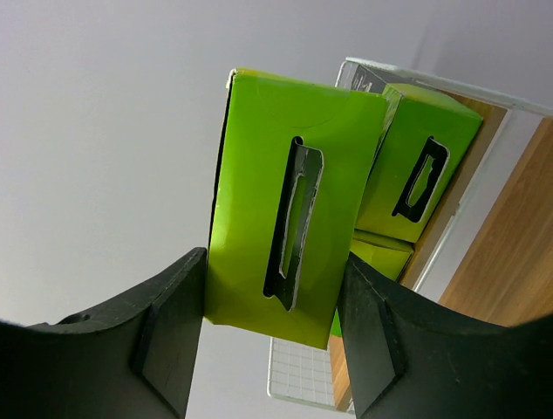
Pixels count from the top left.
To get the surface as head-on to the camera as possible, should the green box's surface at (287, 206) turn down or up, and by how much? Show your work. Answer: Normal (right, down, forward): [-0.05, 0.22, -0.97]
Result: Turn it up by 12 deg.
